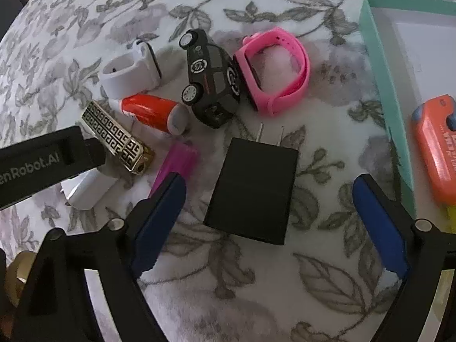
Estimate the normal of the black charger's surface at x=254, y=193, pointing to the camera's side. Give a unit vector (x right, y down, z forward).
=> [-0.23, -0.23, -0.95]
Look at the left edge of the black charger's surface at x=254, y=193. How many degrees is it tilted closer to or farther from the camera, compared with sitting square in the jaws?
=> Farther by 5 deg
